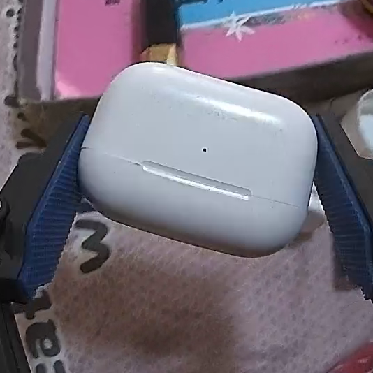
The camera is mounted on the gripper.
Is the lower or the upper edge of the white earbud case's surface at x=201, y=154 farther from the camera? upper
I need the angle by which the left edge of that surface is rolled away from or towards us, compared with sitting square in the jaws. towards by 4°
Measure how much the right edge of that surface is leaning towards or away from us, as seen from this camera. away by 4°
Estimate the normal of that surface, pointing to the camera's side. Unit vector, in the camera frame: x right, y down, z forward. x=0.04, y=-0.17, z=-0.98
